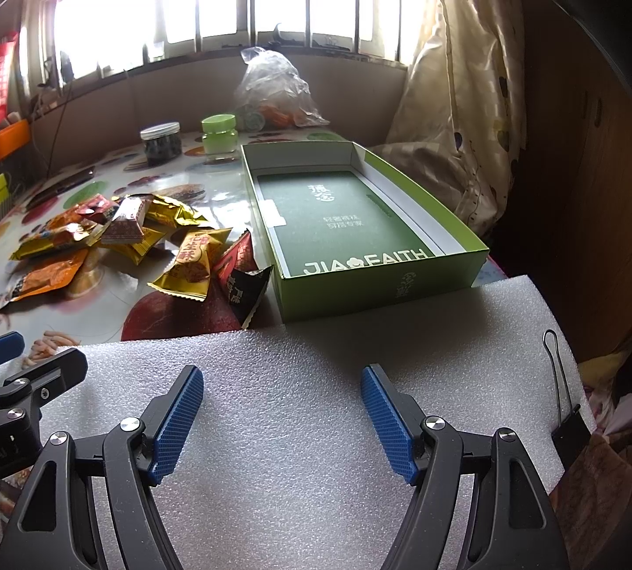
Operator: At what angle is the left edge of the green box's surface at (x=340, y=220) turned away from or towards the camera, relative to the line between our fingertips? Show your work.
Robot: Normal (right, down, forward): [0.07, -0.71, -0.70]
Line between the fingertips: [0.99, 0.01, 0.13]
Result: away by 2 degrees
